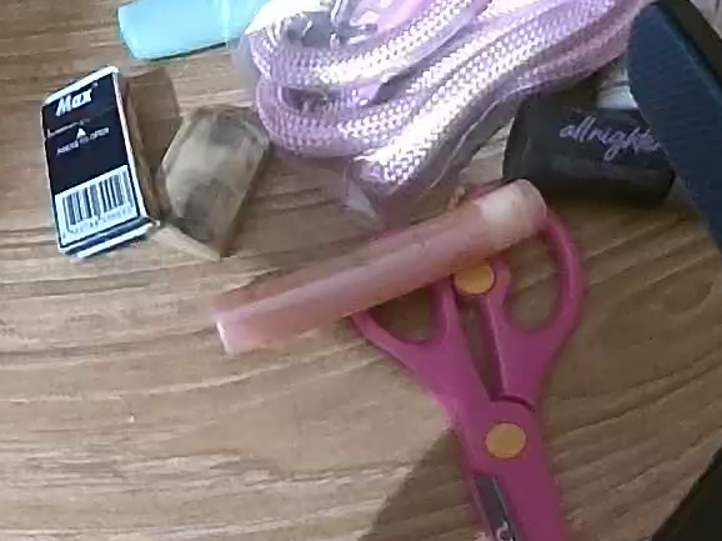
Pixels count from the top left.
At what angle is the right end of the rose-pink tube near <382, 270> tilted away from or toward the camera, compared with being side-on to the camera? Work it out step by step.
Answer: Ends: right <541, 196>; left <216, 330>
Axis, left to right (right, down, forward): [0.90, -0.38, 0.20]
Result: 13° away
